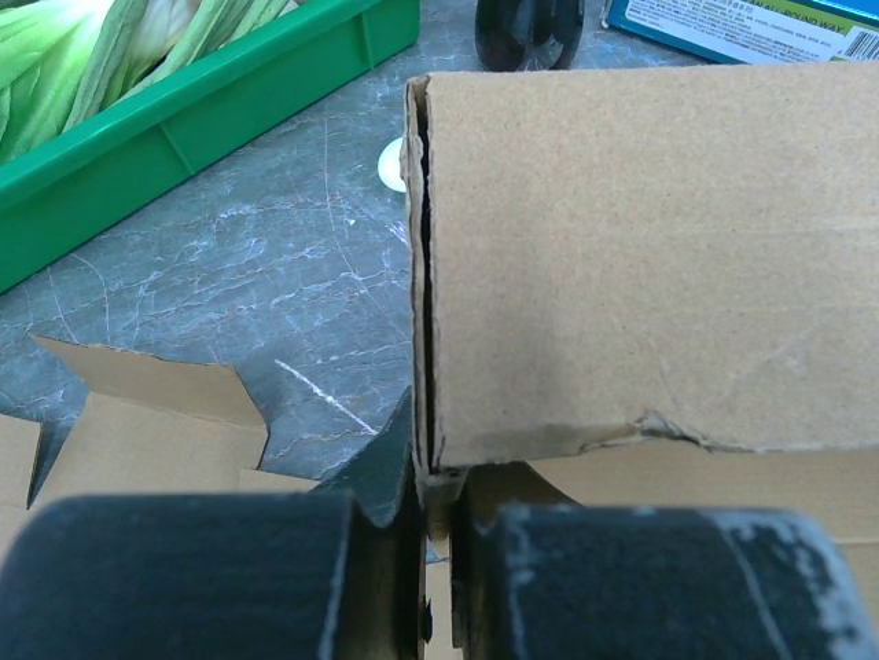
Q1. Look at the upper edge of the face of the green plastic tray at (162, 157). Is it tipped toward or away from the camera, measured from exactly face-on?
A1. toward

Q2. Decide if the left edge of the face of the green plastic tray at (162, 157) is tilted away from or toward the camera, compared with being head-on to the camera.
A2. toward

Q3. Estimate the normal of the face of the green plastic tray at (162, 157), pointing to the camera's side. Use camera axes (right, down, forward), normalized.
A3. [0.65, 0.73, -0.19]

